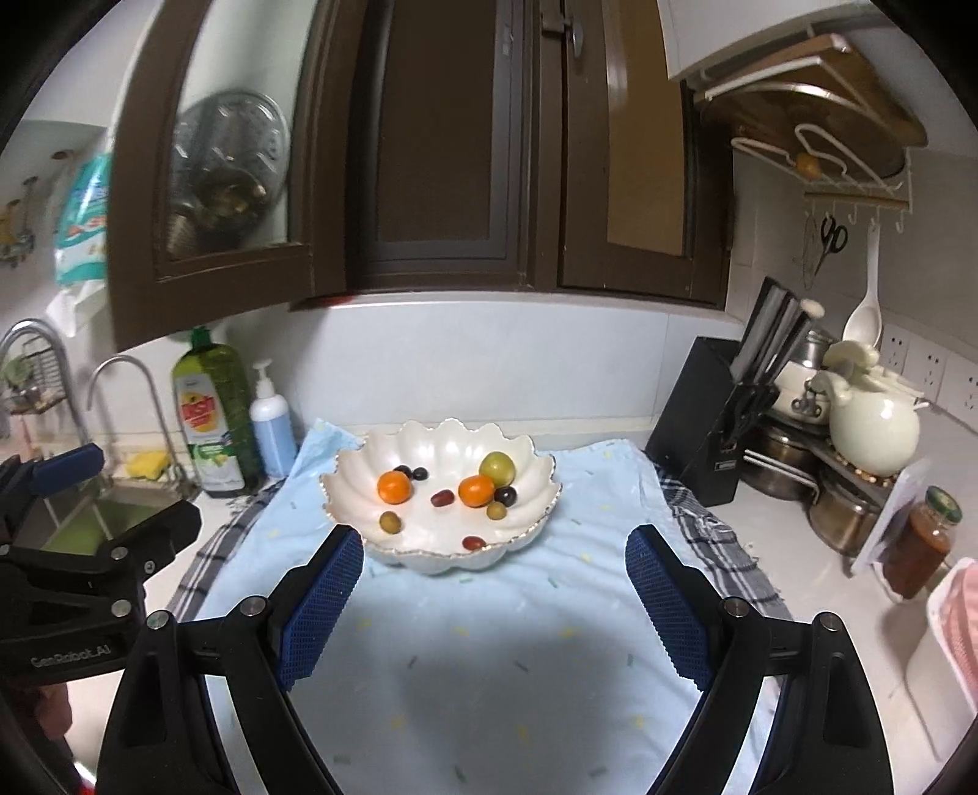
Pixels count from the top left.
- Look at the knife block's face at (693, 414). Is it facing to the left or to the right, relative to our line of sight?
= To the left
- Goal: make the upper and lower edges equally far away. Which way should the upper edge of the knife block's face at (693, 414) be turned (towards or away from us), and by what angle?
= Turn it 5 degrees away from us
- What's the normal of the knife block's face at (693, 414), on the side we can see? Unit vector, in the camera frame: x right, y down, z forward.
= (-0.99, 0.05, -0.13)
